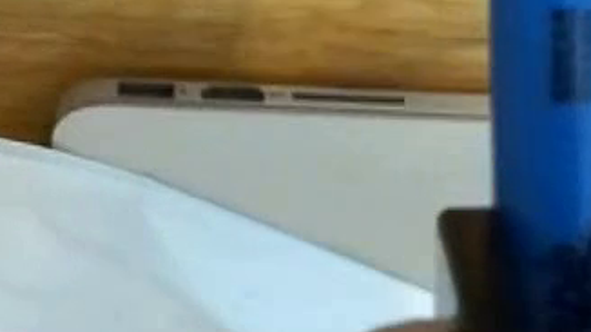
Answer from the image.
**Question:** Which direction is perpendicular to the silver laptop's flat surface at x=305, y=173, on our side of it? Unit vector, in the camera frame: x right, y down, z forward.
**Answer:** x=0.08, y=0.69, z=-0.72

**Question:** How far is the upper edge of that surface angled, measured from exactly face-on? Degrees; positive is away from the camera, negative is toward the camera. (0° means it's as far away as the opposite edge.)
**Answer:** -44

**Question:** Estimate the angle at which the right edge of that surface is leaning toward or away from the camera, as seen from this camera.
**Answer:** 6 degrees away from the camera.

